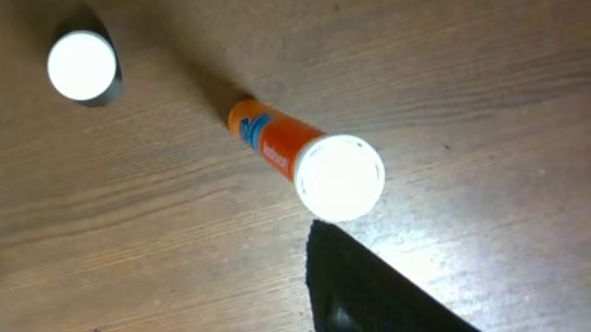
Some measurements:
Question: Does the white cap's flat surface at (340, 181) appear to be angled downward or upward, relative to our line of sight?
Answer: Downward

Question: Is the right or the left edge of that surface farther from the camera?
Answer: The right edge

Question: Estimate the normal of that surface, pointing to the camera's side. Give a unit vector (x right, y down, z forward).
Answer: (0.29, 0.24, -0.93)

